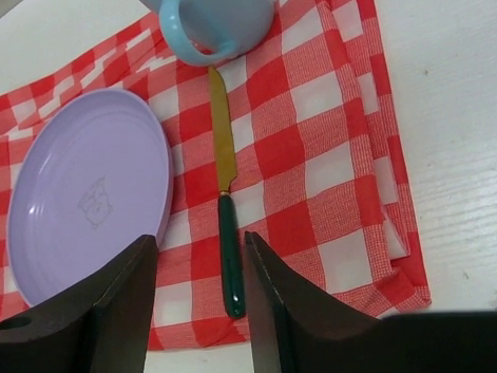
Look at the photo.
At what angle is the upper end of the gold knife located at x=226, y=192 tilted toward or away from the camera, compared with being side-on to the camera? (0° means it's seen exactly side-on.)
25 deg away
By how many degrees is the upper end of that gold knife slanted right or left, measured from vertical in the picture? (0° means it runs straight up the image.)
4 deg left
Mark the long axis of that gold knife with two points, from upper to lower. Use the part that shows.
x=218, y=66 and x=234, y=318
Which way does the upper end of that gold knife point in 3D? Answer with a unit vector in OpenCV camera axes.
x=-0.08, y=-0.92, z=0.39
